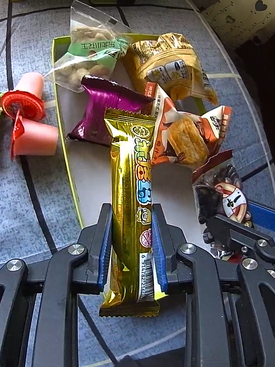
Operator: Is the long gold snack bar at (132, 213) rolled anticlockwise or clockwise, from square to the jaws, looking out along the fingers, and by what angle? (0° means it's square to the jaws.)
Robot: 1° clockwise.
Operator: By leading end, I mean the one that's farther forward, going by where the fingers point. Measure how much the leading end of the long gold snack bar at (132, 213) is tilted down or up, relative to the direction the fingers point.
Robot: 54° up.
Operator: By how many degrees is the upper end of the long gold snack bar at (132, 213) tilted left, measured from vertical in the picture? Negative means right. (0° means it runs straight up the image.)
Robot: 0
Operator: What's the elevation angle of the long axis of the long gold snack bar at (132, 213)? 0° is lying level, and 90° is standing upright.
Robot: 9°.
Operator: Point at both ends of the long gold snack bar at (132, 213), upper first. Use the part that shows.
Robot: (133, 108) and (131, 317)
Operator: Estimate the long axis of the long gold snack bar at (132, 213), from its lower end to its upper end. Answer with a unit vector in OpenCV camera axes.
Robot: x=0.00, y=-0.97, z=0.23
